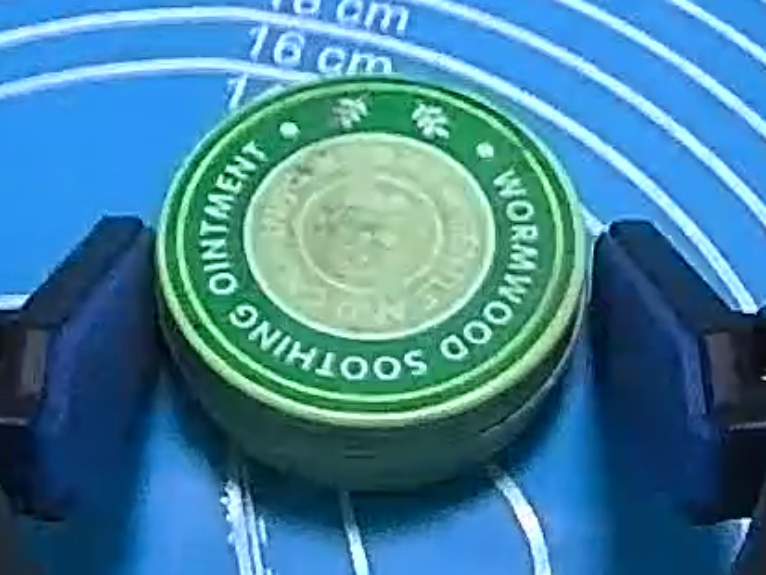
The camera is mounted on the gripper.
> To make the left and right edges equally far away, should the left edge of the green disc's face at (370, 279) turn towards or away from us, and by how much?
turn it 3° towards us
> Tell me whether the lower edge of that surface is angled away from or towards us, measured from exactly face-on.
towards us
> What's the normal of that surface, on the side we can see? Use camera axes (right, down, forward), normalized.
[-0.03, -0.46, -0.89]
